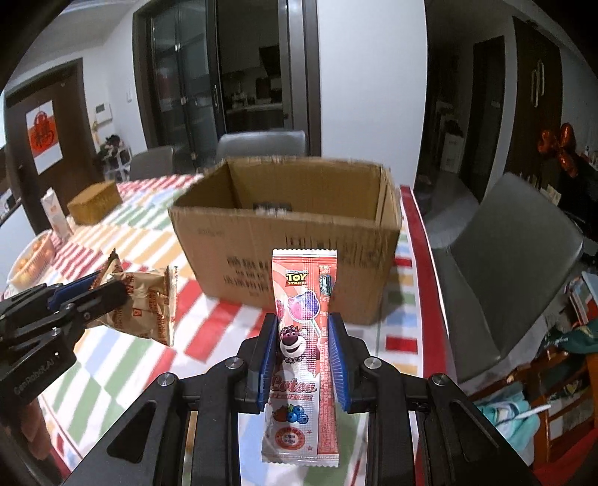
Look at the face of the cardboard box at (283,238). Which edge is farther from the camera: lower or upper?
the lower edge
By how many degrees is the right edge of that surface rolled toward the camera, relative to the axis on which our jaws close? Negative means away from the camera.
14
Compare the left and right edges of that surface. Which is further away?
the left edge
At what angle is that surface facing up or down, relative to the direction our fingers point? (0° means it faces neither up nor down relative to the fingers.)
29° down
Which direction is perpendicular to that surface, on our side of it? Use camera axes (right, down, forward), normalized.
[-0.25, 0.63, -0.74]
